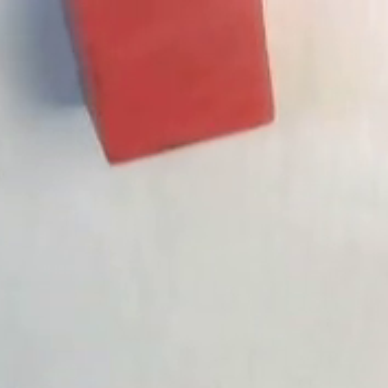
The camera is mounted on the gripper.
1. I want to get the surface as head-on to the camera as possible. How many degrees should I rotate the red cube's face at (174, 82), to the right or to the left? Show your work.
Normal (right, down, forward): [0.15, 0.37, -0.92]
Result: turn it 8° to the left
